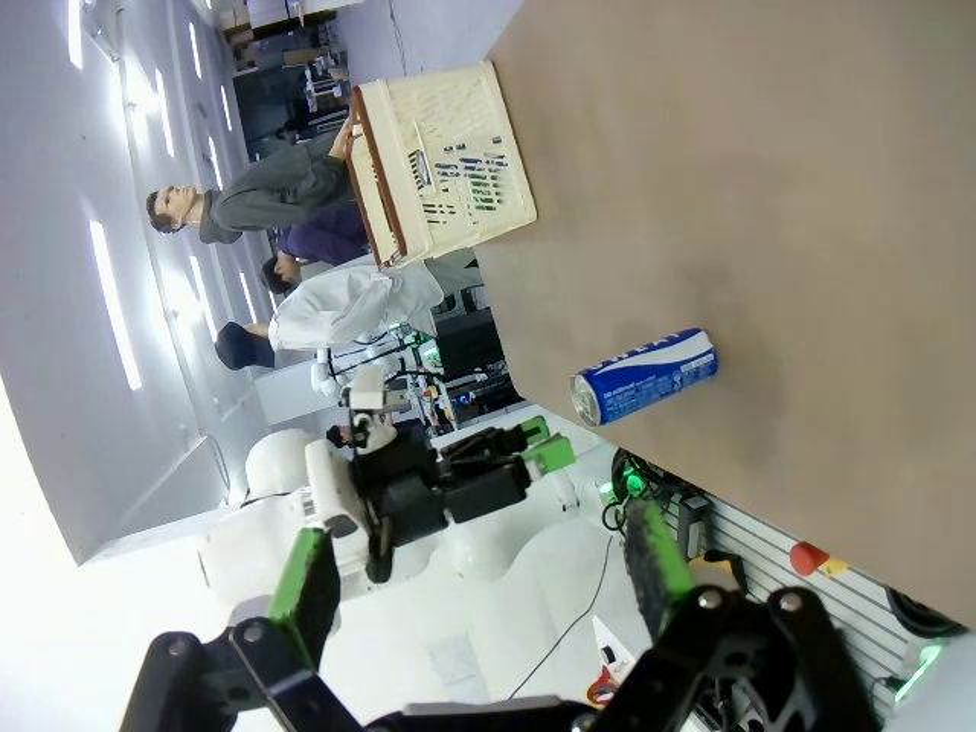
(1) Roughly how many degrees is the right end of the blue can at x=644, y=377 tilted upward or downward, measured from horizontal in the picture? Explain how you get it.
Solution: Ends: right x=712, y=343; left x=575, y=409
Result: 26° upward
